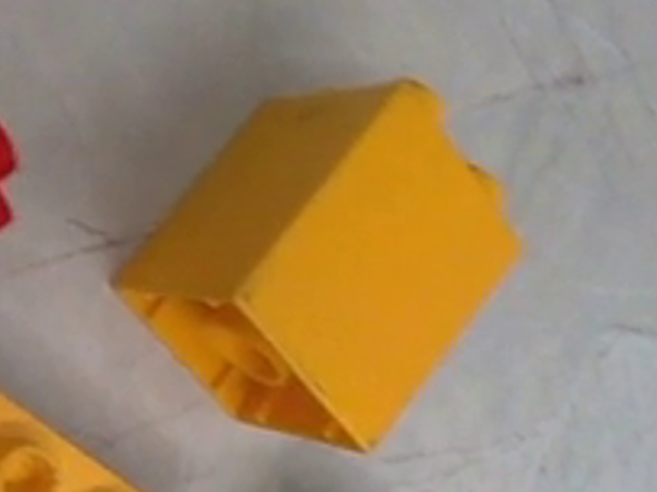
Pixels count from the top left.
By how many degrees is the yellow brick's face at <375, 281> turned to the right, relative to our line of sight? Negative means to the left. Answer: 40
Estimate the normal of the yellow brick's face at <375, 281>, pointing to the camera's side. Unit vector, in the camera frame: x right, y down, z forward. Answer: (0.62, 0.02, -0.78)
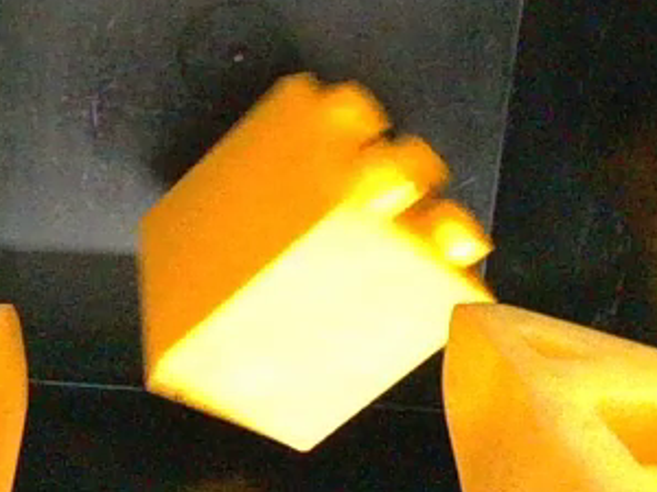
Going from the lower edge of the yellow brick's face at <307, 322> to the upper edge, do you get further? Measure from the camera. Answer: Nope.
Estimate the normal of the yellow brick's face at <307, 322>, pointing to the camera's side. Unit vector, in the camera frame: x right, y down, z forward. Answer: (0.18, 0.59, -0.78)
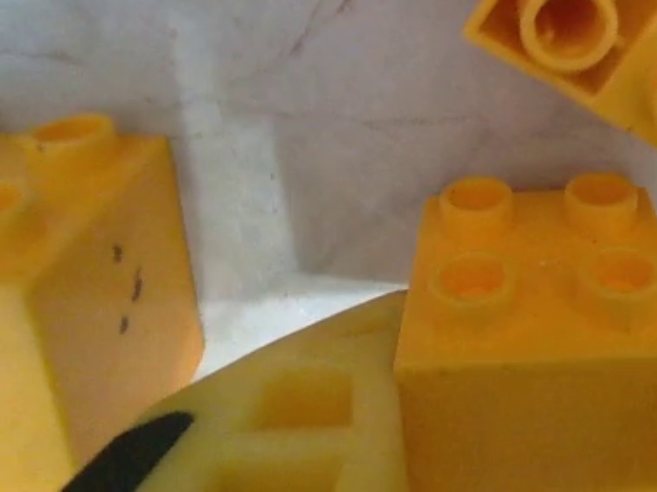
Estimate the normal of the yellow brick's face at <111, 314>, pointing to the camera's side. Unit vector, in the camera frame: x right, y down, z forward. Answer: (0.98, 0.03, -0.20)
